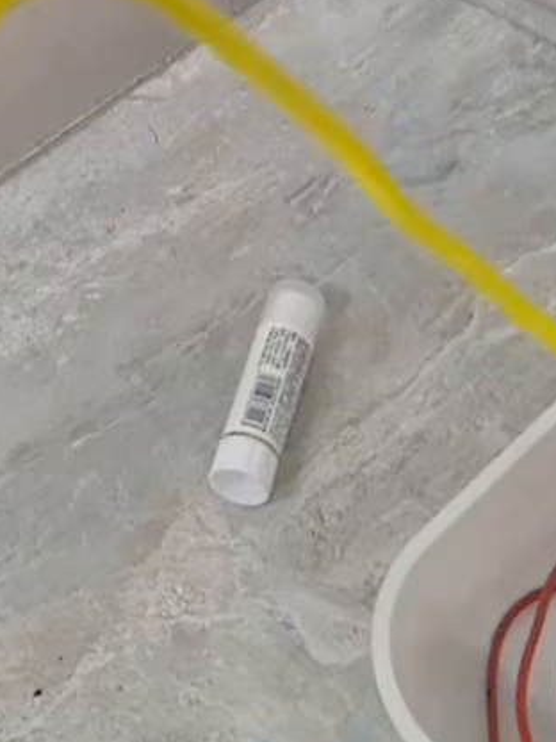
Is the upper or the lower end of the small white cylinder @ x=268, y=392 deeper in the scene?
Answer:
The upper end
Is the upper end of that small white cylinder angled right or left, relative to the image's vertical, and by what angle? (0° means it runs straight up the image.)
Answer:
Right by 17 degrees
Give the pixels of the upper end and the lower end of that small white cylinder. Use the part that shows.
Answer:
x=301, y=281 and x=234, y=504
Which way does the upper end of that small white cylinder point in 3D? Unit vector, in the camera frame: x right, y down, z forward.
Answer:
(0.25, -0.79, 0.56)
